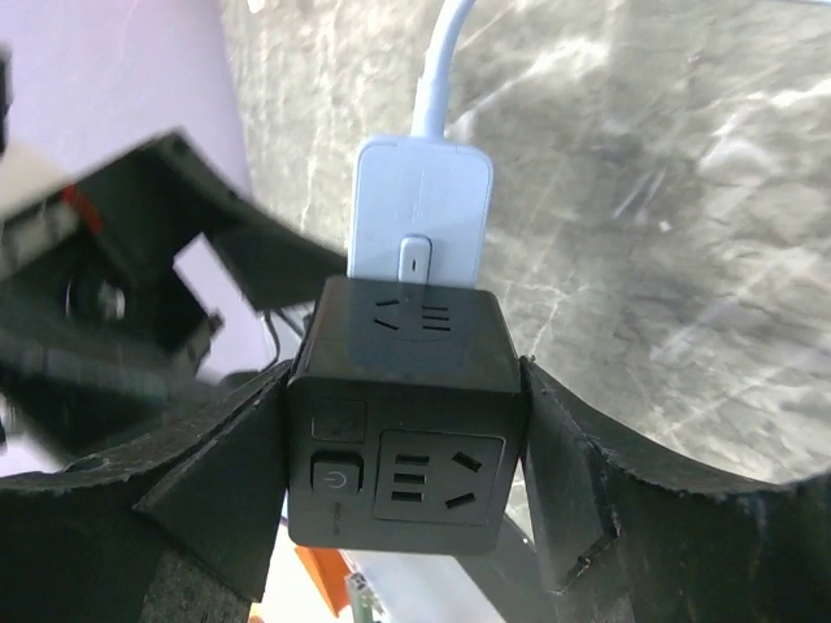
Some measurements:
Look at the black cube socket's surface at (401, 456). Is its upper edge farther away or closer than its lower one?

Closer

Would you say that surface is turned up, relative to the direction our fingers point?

Yes

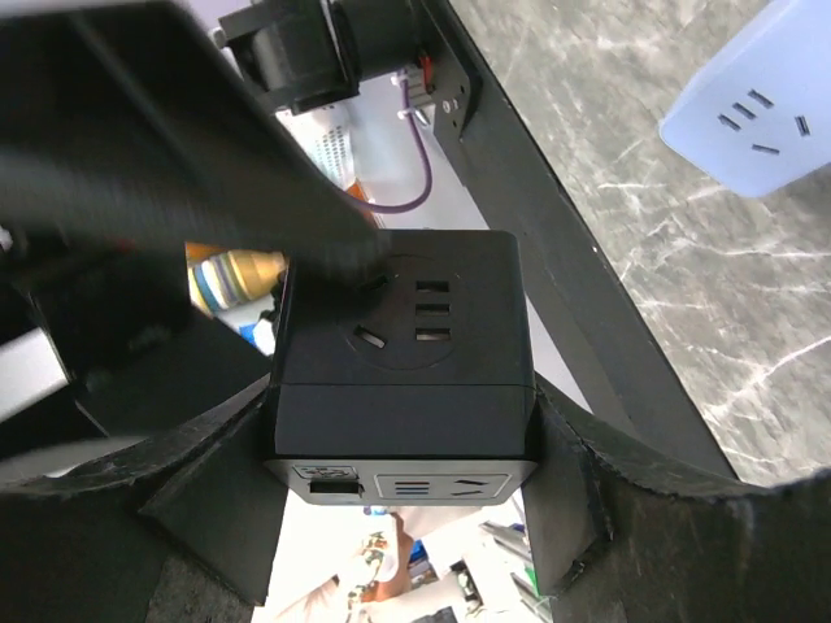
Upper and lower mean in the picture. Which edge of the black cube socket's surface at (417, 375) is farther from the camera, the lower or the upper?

Upper

